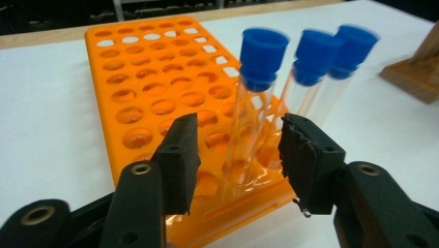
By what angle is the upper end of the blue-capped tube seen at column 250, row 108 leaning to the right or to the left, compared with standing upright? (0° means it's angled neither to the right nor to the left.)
0°
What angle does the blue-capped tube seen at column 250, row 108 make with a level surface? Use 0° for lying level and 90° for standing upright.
89°
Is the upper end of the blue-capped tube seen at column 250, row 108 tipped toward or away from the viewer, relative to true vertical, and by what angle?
Away by 1°
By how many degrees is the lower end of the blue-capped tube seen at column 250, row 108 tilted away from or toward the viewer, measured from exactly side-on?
Away by 45°
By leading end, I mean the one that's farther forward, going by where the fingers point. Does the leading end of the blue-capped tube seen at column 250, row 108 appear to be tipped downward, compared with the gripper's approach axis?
Yes
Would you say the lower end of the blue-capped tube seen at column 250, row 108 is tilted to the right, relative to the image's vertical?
No
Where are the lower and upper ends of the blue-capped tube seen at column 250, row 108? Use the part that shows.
column 234, row 183 and column 266, row 29
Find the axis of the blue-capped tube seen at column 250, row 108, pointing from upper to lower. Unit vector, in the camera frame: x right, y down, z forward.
[-0.06, 0.71, 0.70]
